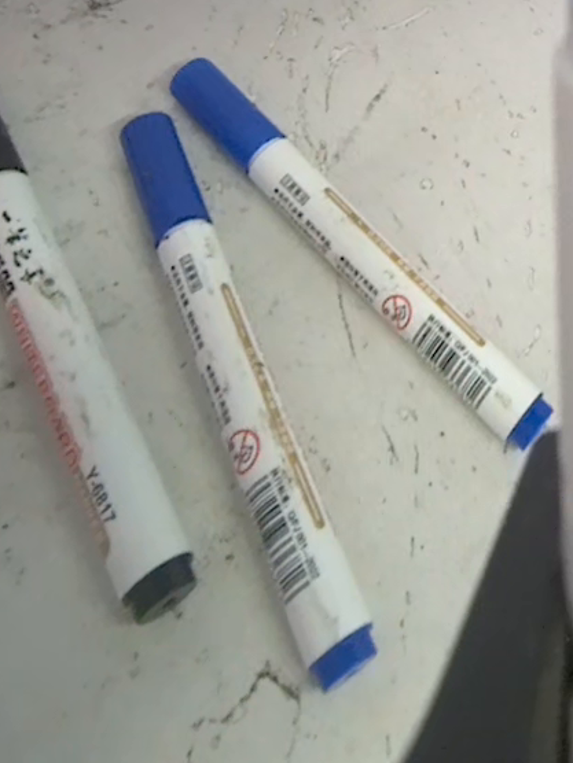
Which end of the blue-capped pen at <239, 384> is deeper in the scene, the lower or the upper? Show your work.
Ends: upper <140, 115>; lower <348, 680>
Axis, lower to upper (right, down, forward): (-0.41, -0.85, 0.34)
Result: Upper

